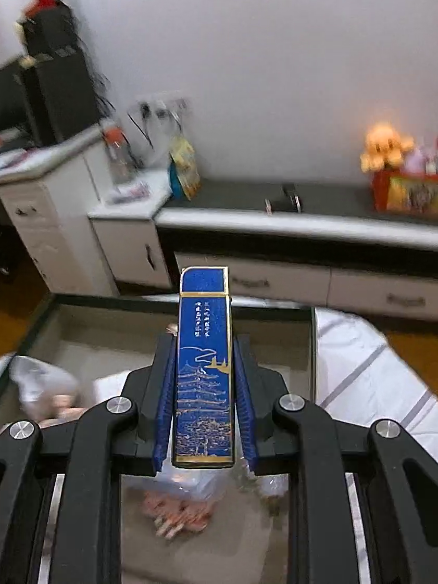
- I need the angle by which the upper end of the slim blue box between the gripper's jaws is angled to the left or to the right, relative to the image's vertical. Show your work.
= Ends: upper (x=206, y=266); lower (x=200, y=468)
Result: To the right by 2 deg.
